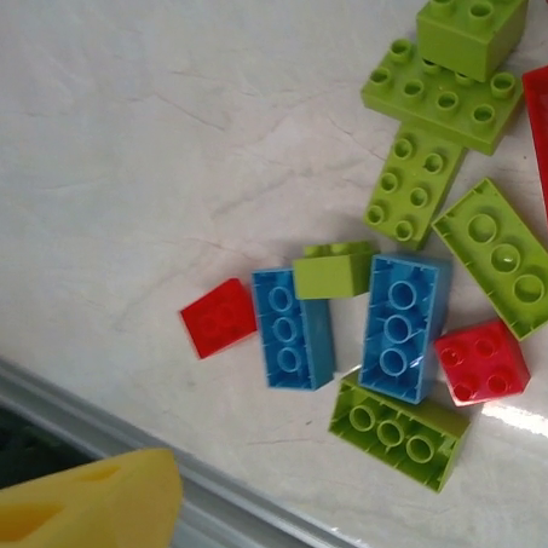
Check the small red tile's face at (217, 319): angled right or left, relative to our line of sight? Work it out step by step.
Normal (right, down, forward): (-0.57, 0.18, -0.80)
Result: Left
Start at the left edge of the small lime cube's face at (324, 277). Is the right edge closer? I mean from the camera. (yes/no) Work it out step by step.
Normal (right, down, forward): (-0.64, 0.15, -0.76)
Result: Yes
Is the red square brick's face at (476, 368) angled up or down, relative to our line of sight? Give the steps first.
Normal (right, down, forward): (-0.60, 0.17, -0.78)
Result: Down
